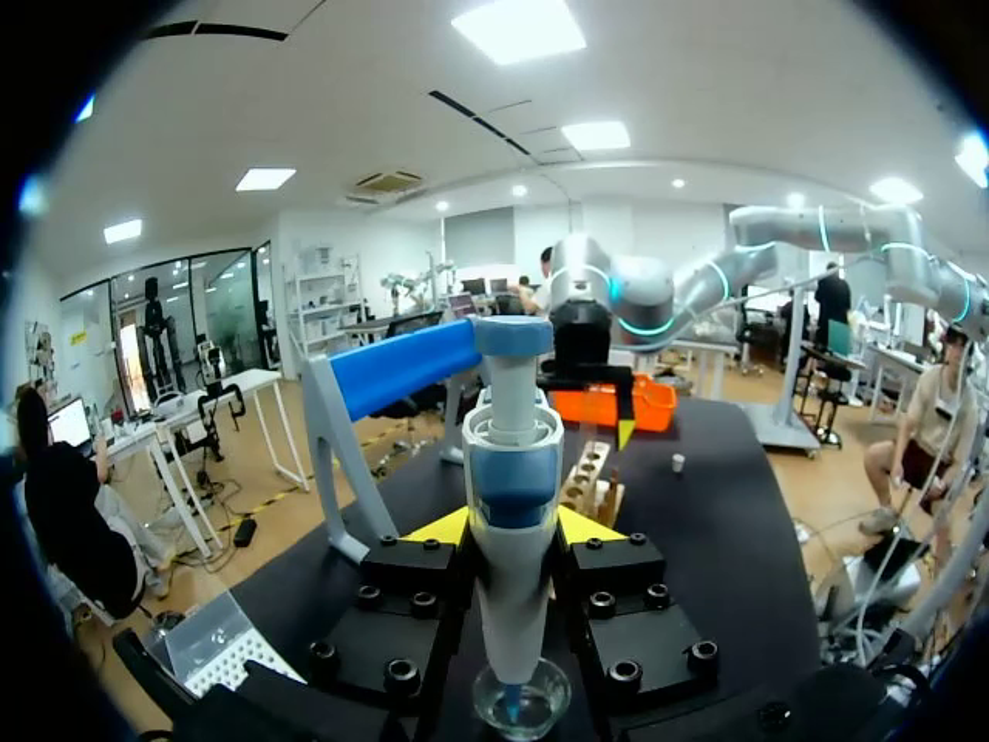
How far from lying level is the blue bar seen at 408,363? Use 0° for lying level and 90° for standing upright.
1 degree.
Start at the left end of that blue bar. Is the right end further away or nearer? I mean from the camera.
Further away.
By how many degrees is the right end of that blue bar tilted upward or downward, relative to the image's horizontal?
Up by 22 degrees.
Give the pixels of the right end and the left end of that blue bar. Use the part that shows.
476,337 and 340,391
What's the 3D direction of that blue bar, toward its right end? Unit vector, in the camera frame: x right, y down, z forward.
x=0.46, y=-0.27, z=0.84
